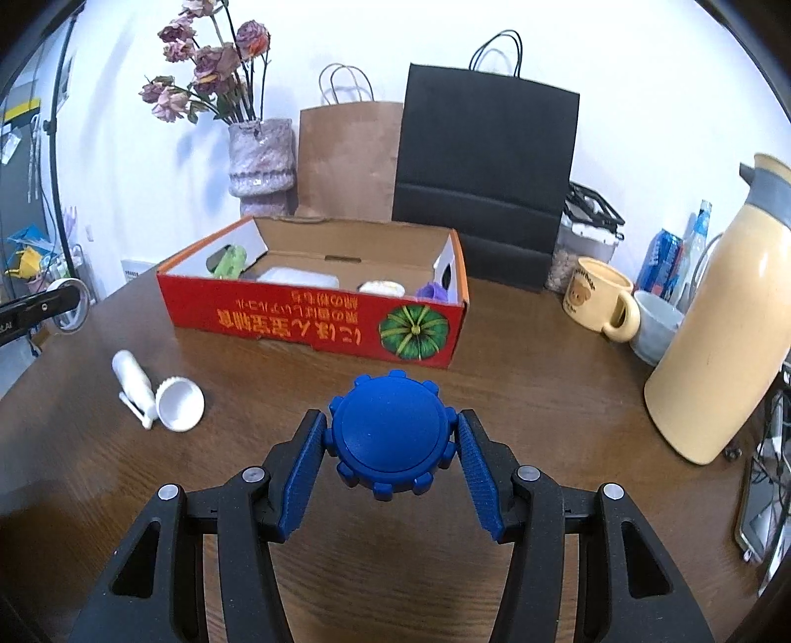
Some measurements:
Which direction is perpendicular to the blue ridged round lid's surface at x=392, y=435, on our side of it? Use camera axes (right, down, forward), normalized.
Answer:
x=0.02, y=-0.65, z=-0.76
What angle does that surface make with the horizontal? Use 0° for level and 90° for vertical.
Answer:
16°
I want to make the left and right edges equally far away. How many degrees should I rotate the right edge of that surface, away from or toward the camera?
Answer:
Turn it 1° toward the camera
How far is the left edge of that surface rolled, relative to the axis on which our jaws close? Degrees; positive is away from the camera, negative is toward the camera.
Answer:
0
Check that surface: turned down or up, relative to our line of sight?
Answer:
Up
